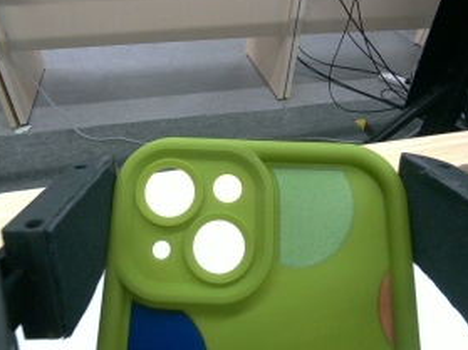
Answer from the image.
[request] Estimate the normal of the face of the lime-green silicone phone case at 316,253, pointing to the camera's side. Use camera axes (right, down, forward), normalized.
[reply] (0.04, -0.11, -0.99)
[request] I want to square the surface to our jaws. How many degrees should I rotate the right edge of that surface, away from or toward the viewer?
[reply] Turn it toward the viewer by 1 deg
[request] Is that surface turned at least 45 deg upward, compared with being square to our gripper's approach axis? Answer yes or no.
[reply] No
